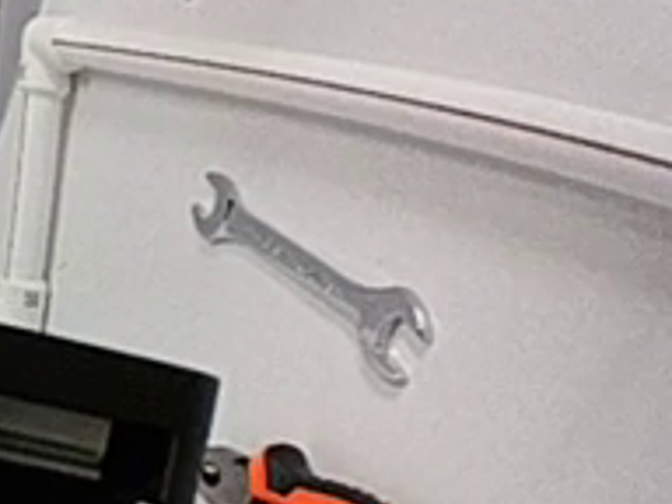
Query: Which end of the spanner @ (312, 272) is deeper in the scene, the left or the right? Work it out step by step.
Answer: Ends: right (426, 350); left (194, 198)
Axis, left to right (right, down, forward): [0.60, 0.34, -0.72]
Result: Left.
